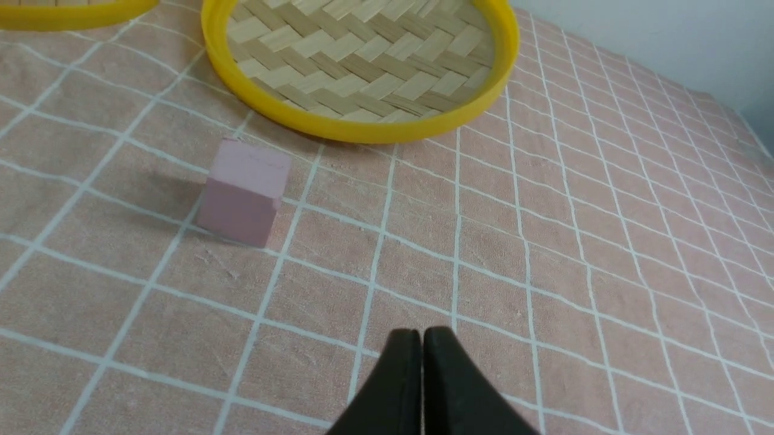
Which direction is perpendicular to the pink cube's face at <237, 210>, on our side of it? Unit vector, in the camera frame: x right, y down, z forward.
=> [-0.08, 0.64, -0.76]
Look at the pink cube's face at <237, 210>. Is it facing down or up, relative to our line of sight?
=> Down
